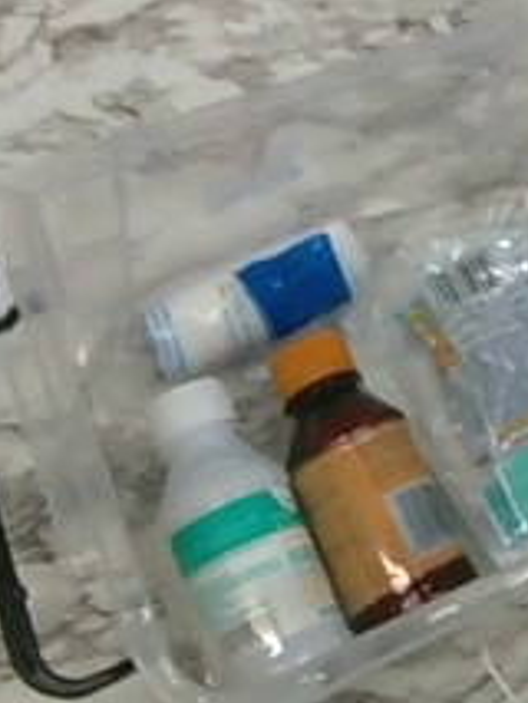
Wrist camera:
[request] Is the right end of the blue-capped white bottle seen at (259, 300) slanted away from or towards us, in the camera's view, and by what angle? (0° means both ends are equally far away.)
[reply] Away from us by 10°
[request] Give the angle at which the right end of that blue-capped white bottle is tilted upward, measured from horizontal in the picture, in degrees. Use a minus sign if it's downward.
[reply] 23
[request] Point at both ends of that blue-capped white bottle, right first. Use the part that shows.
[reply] (366, 255) and (150, 347)
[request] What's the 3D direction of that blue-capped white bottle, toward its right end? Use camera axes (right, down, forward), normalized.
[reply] [0.91, -0.38, 0.16]
